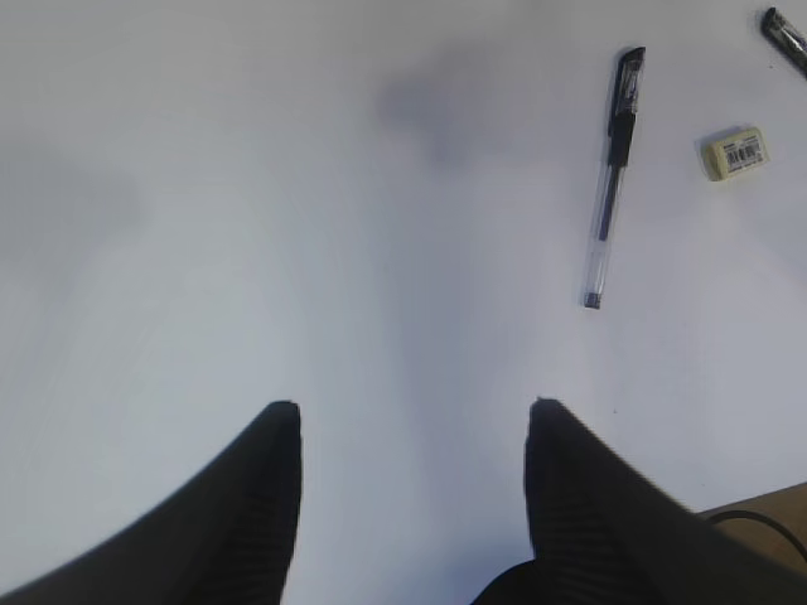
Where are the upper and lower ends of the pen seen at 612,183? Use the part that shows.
635,46 and 592,308
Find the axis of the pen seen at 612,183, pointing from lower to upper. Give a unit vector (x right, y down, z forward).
[0.13, -0.98, -0.12]
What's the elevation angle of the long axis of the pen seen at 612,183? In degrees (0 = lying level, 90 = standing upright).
4 degrees
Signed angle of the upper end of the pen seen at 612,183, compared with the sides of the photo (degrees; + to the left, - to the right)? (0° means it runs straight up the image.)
-9
